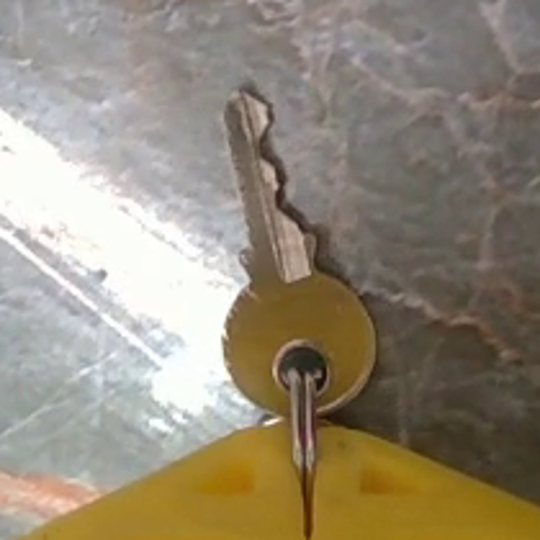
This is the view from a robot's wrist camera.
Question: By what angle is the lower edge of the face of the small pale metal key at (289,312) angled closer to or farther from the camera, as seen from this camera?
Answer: Farther from the camera by 17°

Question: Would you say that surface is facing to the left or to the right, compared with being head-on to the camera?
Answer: To the left

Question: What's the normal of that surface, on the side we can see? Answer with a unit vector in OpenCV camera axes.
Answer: (-0.33, 0.25, -0.91)

